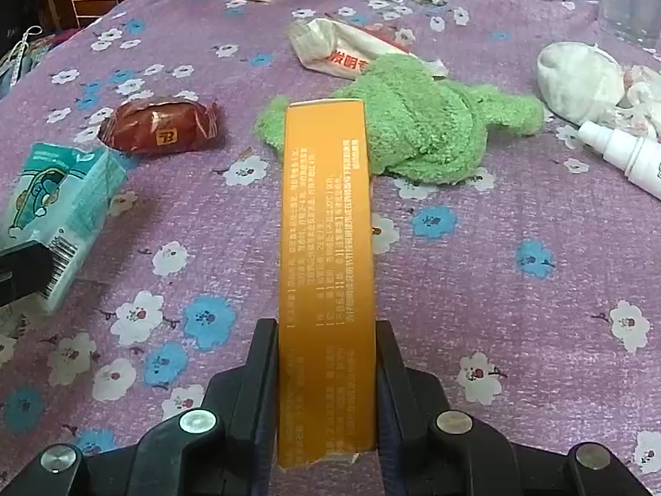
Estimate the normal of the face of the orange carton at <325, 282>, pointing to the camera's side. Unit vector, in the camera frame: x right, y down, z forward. (-0.13, -0.36, -0.92)
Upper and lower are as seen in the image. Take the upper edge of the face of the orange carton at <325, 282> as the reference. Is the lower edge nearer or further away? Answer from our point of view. nearer
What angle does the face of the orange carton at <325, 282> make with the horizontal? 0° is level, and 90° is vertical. 20°
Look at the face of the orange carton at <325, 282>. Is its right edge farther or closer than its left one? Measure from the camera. closer
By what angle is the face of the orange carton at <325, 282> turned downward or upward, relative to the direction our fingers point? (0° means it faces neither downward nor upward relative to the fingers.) up by 41°
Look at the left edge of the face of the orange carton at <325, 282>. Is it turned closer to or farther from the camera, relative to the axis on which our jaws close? farther
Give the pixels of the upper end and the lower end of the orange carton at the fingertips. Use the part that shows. <324, 99> and <327, 468>
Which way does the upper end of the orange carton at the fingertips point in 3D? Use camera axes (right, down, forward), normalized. (-0.01, -0.93, 0.37)
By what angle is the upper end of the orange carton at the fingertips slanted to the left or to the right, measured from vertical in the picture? 0°
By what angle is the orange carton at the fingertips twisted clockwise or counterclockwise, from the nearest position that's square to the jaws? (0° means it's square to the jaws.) 0°
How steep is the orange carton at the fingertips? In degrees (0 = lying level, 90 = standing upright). 19°
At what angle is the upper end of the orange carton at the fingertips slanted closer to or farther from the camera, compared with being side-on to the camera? farther by 20°
